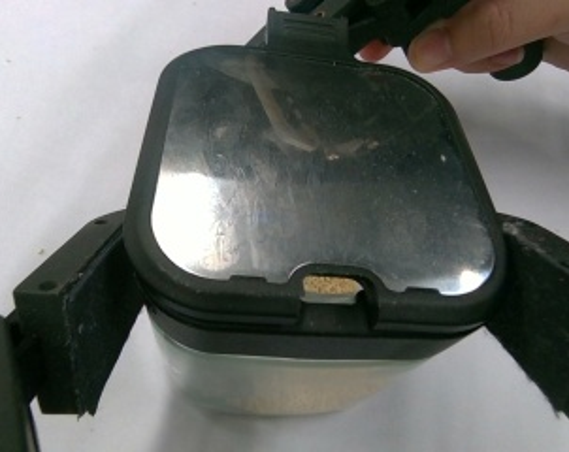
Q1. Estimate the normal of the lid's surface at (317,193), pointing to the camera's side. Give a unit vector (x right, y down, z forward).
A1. x=0.16, y=-0.51, z=-0.84

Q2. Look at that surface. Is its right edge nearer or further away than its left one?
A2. further away

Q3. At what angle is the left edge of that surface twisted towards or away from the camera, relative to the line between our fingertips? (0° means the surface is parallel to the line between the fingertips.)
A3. 7° towards

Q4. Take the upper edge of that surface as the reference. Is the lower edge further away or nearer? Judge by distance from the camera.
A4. nearer

